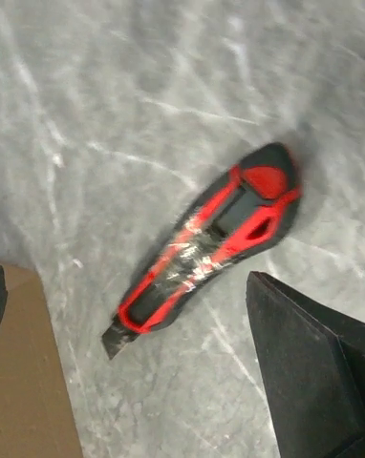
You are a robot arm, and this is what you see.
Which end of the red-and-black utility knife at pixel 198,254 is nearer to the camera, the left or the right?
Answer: the right end
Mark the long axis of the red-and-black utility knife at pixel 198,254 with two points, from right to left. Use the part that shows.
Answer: 297,158 and 101,348
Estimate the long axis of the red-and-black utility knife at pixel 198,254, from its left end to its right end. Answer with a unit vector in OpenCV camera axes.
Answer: [0.54, -0.58, -0.61]
